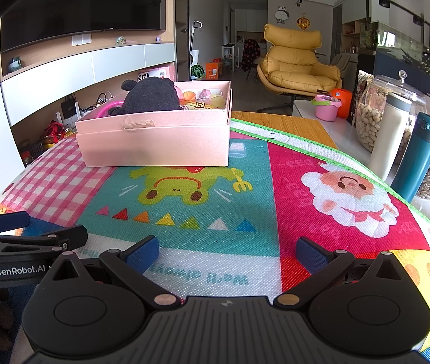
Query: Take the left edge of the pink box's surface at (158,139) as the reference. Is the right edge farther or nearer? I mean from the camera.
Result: Nearer
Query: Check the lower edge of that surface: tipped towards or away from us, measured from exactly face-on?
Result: Away
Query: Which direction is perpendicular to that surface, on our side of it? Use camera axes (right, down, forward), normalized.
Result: x=-0.08, y=0.57, z=-0.82
